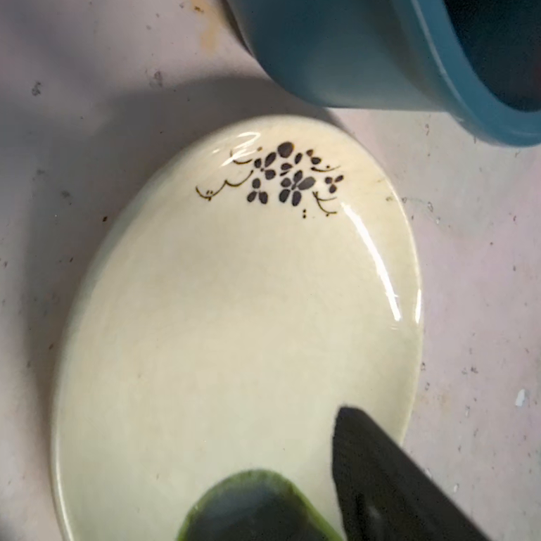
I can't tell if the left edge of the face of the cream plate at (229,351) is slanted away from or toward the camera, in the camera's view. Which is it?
toward the camera

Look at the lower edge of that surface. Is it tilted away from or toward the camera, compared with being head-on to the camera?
away from the camera

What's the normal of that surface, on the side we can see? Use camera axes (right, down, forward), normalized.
[0.70, 0.21, -0.68]

